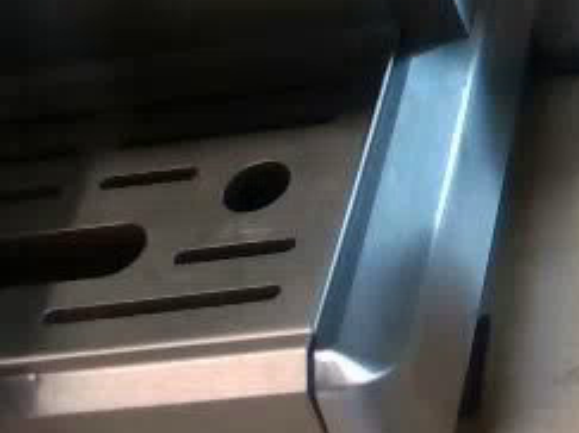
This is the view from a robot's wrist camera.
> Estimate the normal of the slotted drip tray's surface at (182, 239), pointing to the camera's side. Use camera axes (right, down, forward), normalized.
(-0.40, -0.67, -0.63)
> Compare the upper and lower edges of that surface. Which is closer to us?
the lower edge
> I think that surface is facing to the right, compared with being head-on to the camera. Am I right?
no
